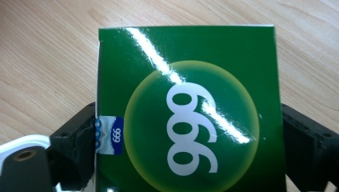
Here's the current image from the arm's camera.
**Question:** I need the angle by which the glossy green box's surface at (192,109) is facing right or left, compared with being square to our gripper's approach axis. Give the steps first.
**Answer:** Normal (right, down, forward): [0.00, -0.07, -1.00]
Fingers: [-0.01, -0.31, 0.95]
Result: Left by 1°.

